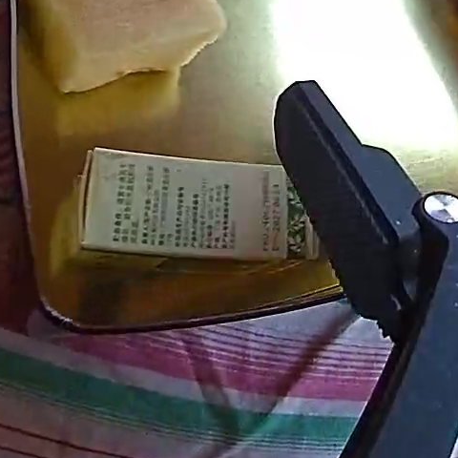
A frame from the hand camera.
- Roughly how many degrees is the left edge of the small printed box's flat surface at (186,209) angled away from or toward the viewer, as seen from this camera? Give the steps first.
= Normal (right, down, forward): x=0.35, y=-0.17, z=-0.92
Result: Toward the viewer by 17°.
